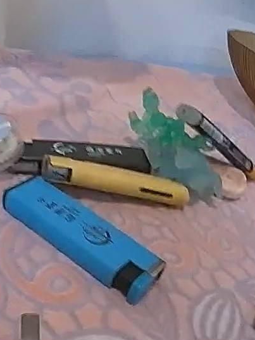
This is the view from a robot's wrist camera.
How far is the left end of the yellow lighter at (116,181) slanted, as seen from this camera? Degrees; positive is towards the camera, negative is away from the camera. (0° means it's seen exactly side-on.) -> 19
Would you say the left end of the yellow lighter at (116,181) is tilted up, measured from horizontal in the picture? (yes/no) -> Yes
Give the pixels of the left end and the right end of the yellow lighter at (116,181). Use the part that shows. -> (41,167) and (189,198)
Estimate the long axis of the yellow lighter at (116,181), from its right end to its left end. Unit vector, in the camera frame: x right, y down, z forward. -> (-0.92, -0.20, -0.33)
